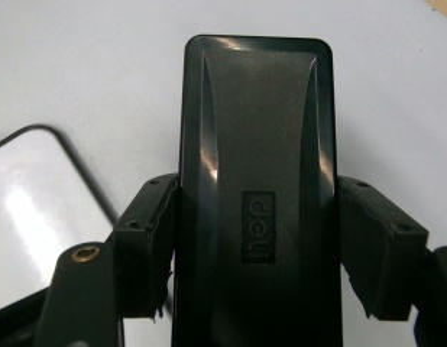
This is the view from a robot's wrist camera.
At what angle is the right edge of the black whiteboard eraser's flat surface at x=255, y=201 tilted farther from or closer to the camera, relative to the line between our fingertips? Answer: 0°
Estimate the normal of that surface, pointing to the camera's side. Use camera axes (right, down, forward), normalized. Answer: [0.01, -0.15, -0.99]
